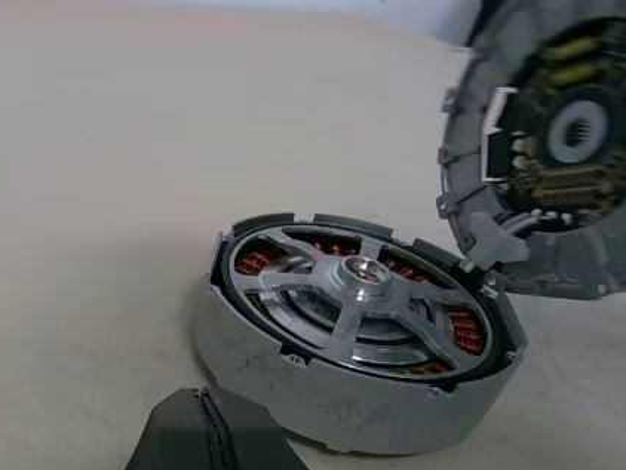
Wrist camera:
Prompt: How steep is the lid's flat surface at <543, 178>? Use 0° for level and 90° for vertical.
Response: 84°.

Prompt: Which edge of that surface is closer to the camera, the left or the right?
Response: The right edge.

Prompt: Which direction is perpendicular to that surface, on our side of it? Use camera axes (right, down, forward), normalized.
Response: x=-0.68, y=0.01, z=-0.73

